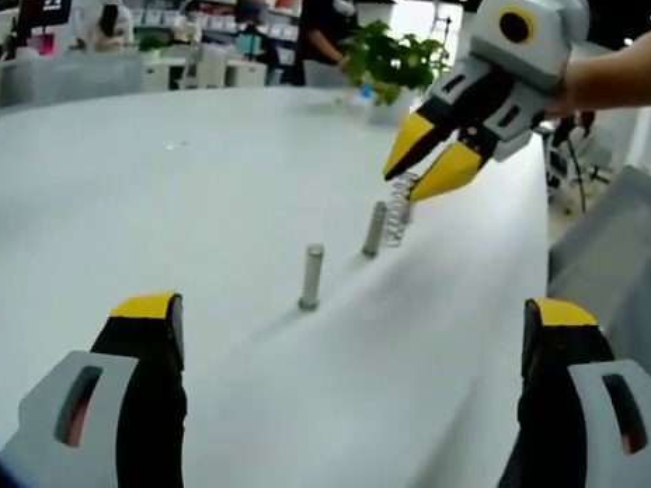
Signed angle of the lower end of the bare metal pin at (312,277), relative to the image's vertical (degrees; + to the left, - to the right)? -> 7
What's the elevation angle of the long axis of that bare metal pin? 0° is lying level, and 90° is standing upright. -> 90 deg.
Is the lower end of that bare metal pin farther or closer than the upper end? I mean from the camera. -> Farther.
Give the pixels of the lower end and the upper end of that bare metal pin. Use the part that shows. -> (308,311) and (316,244)
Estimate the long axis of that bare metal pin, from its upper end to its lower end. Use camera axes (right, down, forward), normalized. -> (-0.12, 0.80, 0.58)
